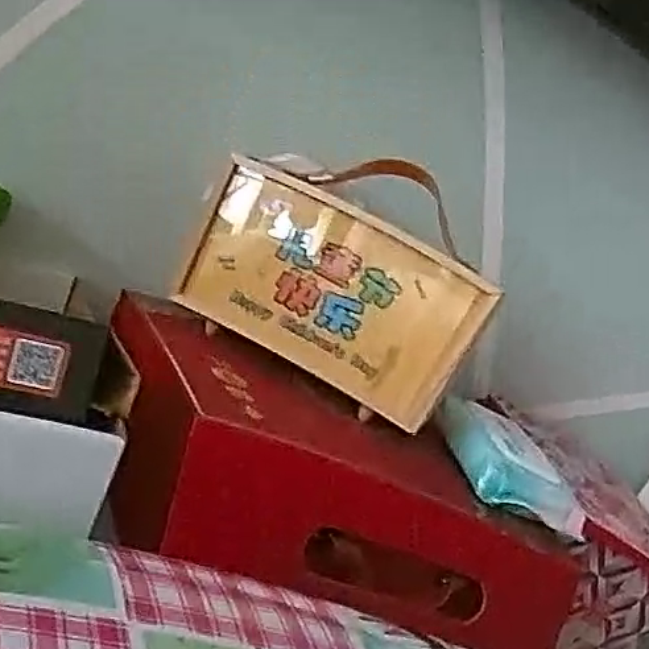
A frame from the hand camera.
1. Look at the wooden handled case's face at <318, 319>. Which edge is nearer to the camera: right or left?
Right
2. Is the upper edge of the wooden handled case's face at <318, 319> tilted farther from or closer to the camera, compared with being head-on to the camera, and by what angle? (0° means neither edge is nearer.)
Closer by 3 degrees
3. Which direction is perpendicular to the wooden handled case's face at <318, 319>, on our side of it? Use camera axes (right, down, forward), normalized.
x=-0.25, y=0.06, z=-0.97
